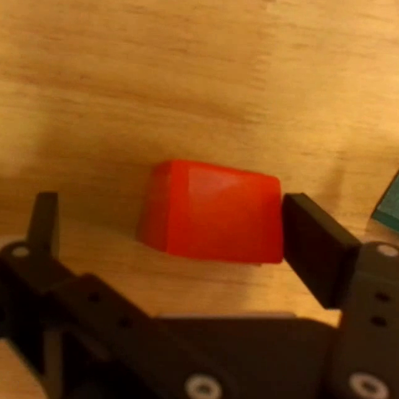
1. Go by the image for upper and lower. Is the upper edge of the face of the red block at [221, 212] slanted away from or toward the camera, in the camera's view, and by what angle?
Away from the camera by 5°.
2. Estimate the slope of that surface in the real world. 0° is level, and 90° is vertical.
22°.
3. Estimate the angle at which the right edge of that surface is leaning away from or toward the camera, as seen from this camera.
Away from the camera by 26°.
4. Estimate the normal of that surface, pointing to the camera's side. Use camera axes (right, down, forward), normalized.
(0.39, -0.10, -0.91)
